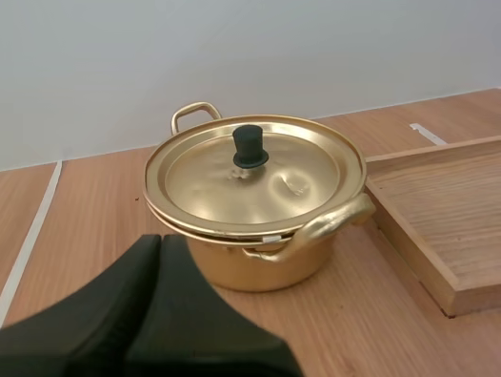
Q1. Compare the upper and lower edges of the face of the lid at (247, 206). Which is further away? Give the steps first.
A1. Normal (right, down, forward): (-0.06, -0.82, -0.57)
Result: The upper edge.

